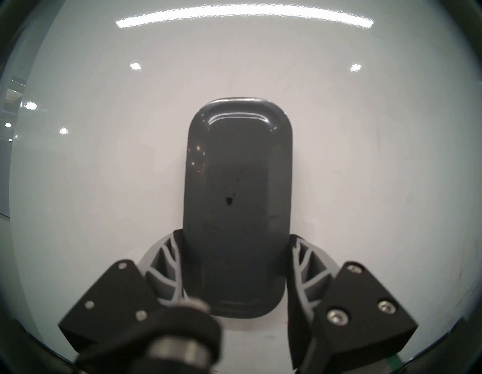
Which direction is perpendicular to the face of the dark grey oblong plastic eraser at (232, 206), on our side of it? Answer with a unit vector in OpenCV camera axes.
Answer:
x=-0.08, y=0.07, z=-0.99
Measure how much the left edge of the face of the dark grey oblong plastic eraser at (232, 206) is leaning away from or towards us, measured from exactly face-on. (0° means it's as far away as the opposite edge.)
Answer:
Away by 7°.
